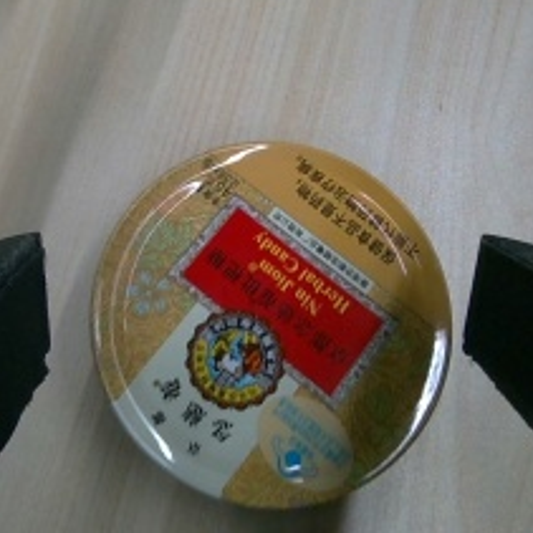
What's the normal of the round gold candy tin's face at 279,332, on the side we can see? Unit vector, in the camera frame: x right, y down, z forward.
[0.14, -0.17, -0.97]

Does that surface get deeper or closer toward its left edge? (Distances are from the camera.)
closer

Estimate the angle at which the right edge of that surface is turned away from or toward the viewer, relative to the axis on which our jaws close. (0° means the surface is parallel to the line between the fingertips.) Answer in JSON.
{"direction": "away", "degrees": 2}

